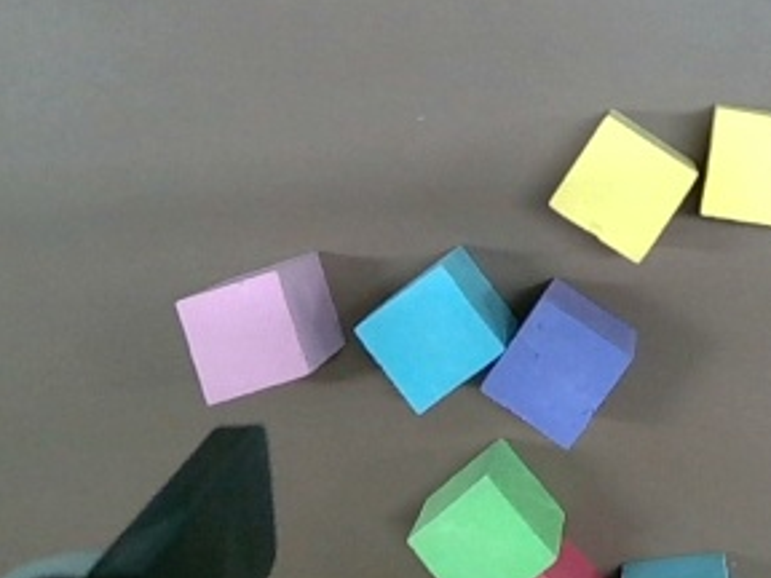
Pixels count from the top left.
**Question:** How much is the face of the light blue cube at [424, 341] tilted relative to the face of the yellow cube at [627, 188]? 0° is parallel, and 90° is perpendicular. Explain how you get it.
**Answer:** Normal (right, down, forward): [-0.27, 0.20, -0.94]
Other normal: [-0.30, 0.20, -0.93]
Result: 2 degrees

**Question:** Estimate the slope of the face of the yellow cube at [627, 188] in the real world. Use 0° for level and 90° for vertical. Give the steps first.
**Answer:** Normal (right, down, forward): [-0.30, 0.20, -0.93]
Up: [-0.27, 0.21, -0.94]
Result: 2 degrees

